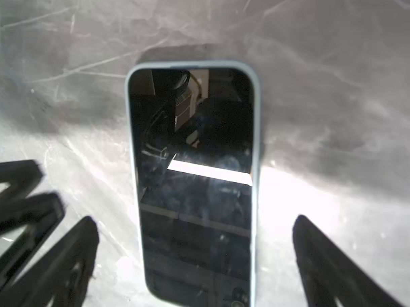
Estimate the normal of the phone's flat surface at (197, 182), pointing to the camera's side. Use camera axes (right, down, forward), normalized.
[-0.23, 0.42, -0.88]
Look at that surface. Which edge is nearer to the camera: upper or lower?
The upper edge
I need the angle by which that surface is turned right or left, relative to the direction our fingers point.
Left by 18°
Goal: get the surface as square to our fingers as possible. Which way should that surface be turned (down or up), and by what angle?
Turn it down by 14°
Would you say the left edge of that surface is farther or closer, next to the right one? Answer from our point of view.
Farther
